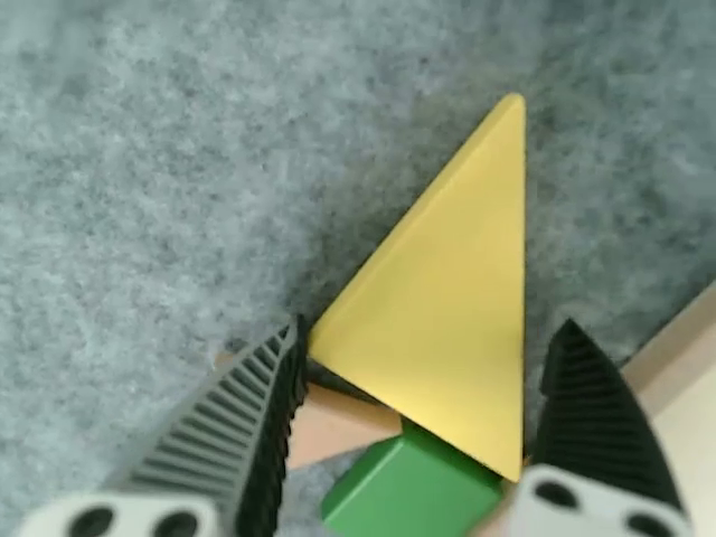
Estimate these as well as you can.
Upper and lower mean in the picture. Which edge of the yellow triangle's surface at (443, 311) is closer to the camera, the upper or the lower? the upper edge
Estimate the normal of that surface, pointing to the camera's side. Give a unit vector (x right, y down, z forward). x=0.05, y=0.33, z=-0.94
